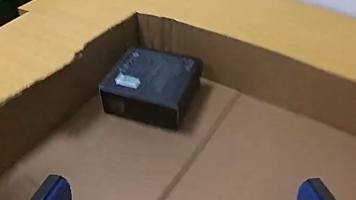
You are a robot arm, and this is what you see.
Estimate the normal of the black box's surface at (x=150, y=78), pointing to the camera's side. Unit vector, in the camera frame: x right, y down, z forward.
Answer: [0.00, -0.73, -0.68]
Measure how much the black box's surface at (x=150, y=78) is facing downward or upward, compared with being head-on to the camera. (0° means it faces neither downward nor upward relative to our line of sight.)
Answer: upward by 51 degrees
